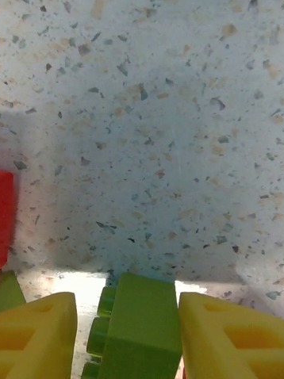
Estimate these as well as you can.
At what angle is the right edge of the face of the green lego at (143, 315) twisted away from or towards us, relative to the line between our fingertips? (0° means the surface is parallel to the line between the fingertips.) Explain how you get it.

Normal (right, down, forward): (0.17, -0.92, -0.34)
Line between the fingertips: (1.00, -0.01, 0.05)
Result: 9 degrees away

